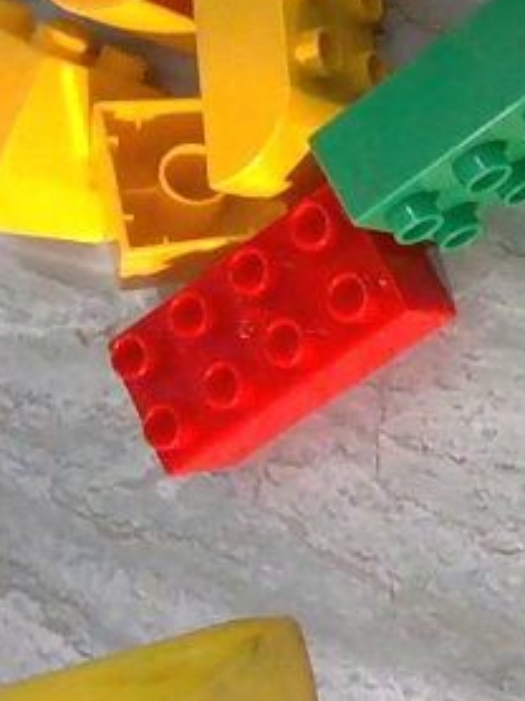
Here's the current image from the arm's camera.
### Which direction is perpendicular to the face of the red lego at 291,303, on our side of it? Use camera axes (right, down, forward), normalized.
x=-0.60, y=0.04, z=-0.80

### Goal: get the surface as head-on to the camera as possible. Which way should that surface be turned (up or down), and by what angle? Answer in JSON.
{"turn": "none", "degrees": 0}

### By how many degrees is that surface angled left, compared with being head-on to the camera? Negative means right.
35

